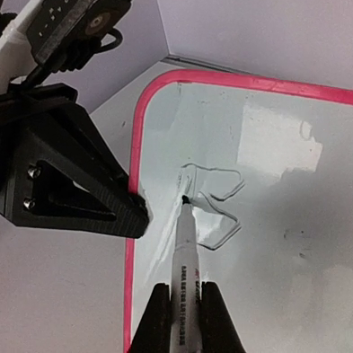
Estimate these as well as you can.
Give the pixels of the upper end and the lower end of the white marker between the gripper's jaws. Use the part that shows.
(186, 196) and (185, 352)

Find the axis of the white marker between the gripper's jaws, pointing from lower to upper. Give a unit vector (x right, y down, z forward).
[0.04, -0.45, 0.89]

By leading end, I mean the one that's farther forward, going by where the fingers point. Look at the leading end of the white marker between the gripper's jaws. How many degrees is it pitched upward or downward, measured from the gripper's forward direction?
downward by 7 degrees

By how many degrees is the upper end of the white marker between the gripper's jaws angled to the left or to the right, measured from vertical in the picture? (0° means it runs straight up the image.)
to the right by 1 degree

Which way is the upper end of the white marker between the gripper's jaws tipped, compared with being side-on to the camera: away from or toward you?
away from me

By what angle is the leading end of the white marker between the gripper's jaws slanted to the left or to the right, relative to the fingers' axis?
0 degrees

